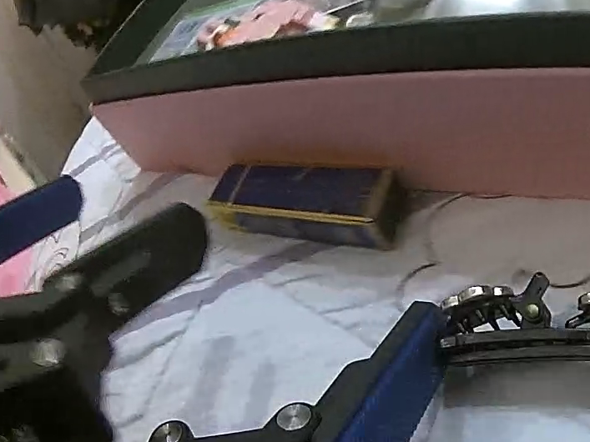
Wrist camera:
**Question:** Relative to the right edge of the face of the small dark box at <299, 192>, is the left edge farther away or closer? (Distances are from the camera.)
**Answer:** farther away

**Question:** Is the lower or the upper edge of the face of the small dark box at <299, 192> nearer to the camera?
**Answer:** lower

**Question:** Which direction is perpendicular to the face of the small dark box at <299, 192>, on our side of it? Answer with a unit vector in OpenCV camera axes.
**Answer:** x=-0.56, y=-0.52, z=-0.65

